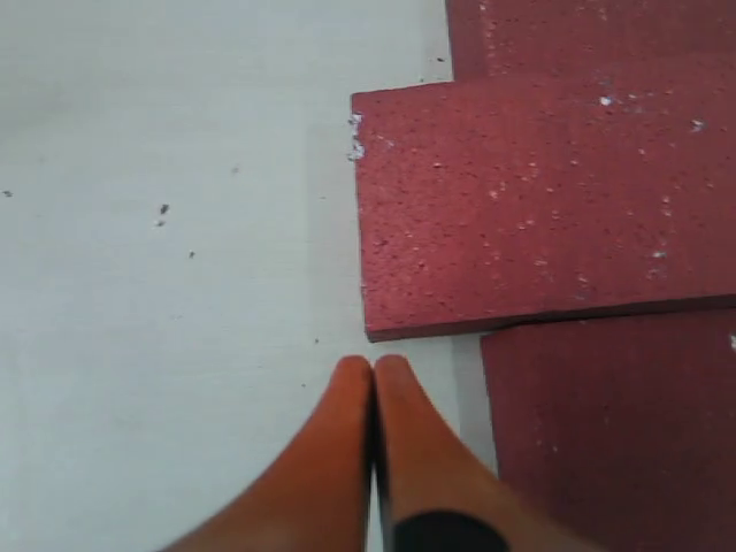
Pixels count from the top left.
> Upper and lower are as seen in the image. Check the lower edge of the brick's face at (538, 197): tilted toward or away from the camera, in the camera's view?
toward the camera
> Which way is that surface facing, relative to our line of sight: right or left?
right
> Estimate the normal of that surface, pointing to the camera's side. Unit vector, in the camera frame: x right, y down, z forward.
[0.21, -0.22, -0.95]
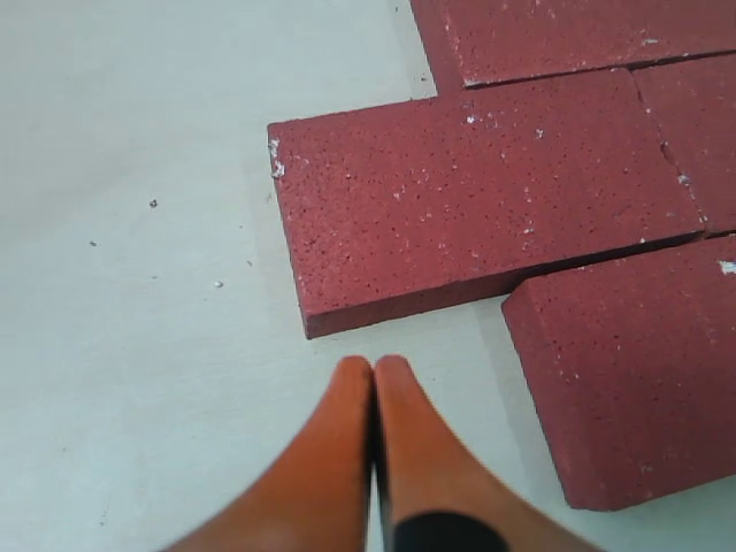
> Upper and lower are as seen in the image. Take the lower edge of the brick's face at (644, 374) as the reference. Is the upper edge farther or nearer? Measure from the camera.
farther
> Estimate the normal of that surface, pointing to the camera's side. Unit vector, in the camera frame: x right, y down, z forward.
[0.06, -0.34, -0.94]
